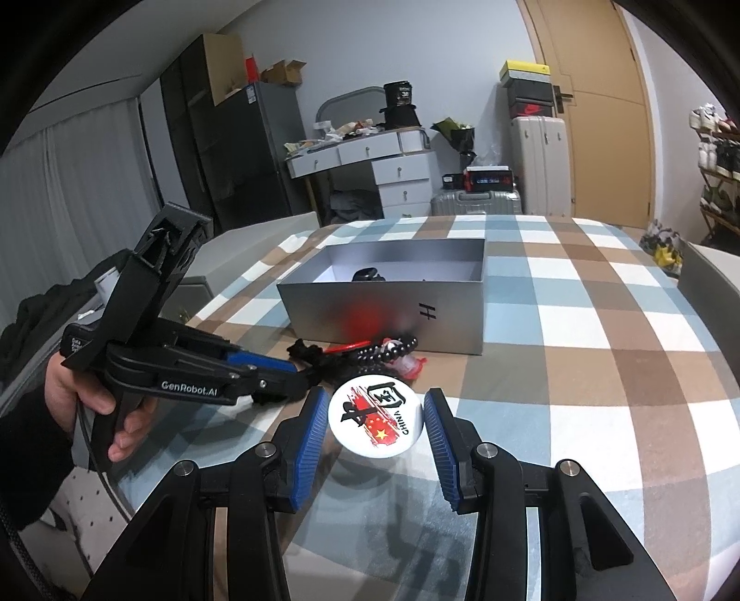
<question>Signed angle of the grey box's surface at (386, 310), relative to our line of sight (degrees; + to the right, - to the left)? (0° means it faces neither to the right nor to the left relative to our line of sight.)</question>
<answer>-22</answer>
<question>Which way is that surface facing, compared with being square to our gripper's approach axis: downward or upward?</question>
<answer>down</answer>
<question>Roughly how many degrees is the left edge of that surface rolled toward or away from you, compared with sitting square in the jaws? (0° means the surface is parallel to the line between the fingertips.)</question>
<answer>away by 20°</answer>
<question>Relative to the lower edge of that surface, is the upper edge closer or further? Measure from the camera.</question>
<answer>closer</answer>
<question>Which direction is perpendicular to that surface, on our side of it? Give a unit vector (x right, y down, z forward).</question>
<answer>(-0.36, 0.50, -0.79)</answer>
